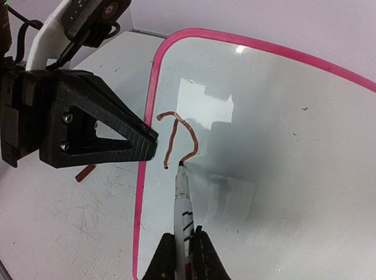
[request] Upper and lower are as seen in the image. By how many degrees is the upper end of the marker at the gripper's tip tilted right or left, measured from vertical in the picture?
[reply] left by 2°
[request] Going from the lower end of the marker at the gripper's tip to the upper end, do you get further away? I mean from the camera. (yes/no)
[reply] yes
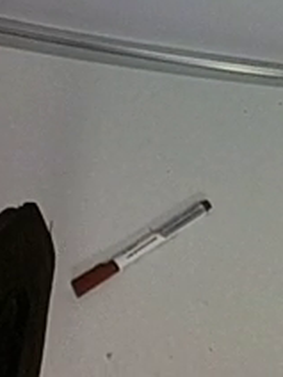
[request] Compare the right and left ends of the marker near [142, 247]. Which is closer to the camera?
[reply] the left end
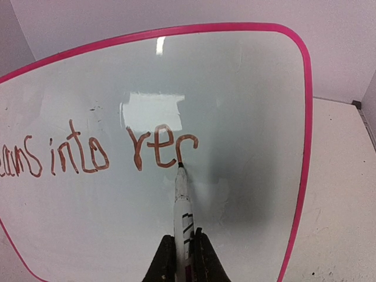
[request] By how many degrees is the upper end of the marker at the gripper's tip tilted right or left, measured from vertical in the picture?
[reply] left by 2°
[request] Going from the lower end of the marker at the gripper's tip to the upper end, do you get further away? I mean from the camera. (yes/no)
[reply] yes
